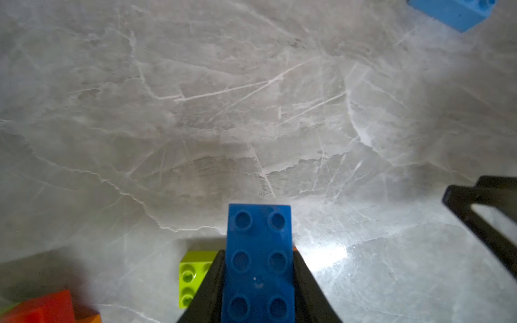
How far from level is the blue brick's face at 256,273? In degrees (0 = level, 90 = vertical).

15 degrees.

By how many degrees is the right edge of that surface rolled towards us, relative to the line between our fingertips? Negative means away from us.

-3

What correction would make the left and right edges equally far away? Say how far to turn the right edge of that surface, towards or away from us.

Turn it 3 degrees towards us.

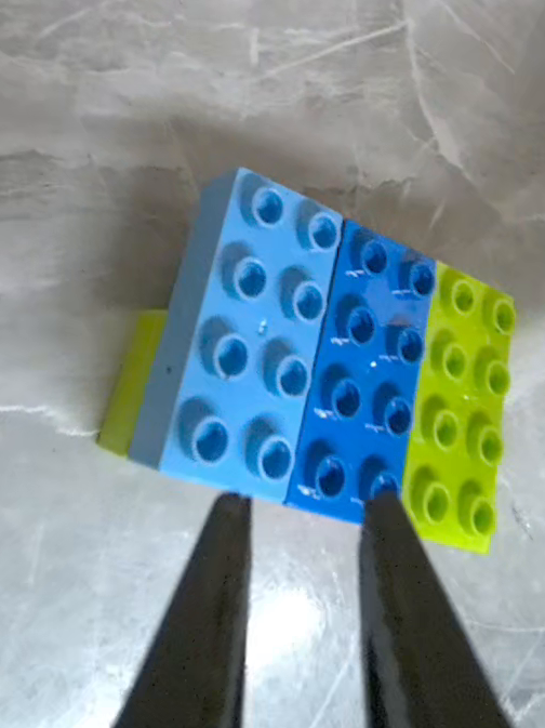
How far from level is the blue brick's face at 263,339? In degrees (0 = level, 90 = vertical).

2 degrees.

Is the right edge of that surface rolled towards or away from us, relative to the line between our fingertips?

Away.

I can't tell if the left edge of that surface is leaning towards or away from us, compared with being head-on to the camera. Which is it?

Towards.

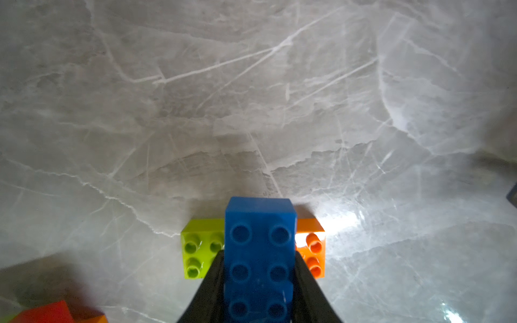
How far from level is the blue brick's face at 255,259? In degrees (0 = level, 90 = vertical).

15 degrees.

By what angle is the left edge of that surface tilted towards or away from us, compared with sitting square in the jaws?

2 degrees towards.

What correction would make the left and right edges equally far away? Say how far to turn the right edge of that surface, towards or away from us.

Turn it 2 degrees towards us.

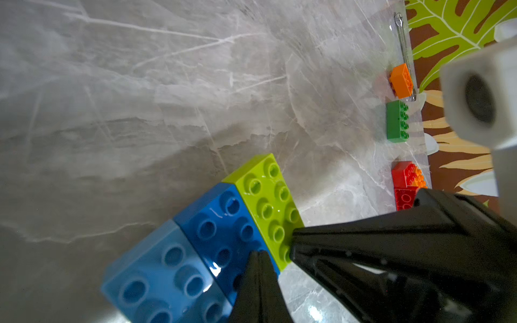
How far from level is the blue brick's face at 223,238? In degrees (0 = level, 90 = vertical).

4 degrees.

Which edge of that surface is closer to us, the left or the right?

Left.

